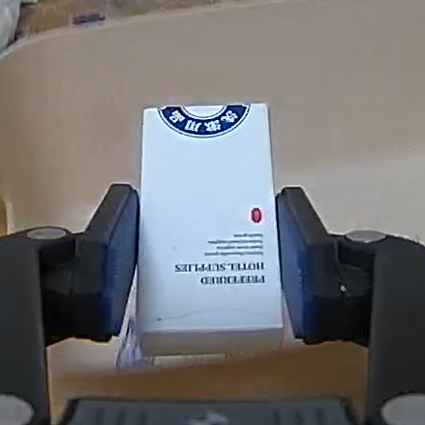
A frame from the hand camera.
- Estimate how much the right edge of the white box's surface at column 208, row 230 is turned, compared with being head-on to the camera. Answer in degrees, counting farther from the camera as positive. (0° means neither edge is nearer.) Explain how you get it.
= Normal (right, down, forward): (-0.05, -0.48, -0.88)
Result: -3
